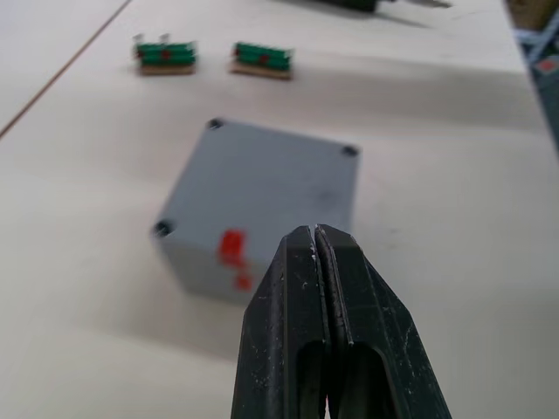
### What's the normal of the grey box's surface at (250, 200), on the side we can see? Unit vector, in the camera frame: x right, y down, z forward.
(0.05, -0.58, -0.81)

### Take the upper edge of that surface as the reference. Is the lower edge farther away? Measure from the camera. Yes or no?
no

